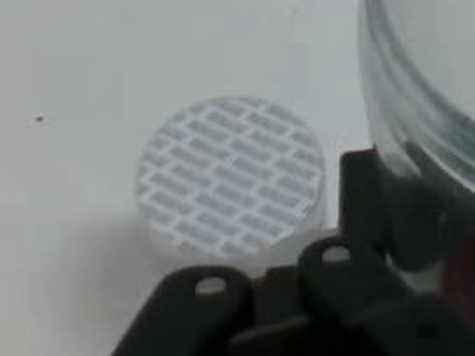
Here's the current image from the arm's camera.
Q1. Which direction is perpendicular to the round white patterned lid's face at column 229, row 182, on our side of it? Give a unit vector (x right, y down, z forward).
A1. x=-0.08, y=-0.49, z=-0.87

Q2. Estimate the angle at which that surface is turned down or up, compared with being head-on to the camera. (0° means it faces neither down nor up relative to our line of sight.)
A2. 30 deg up

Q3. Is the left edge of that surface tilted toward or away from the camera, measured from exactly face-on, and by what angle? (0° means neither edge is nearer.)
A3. 6 deg away

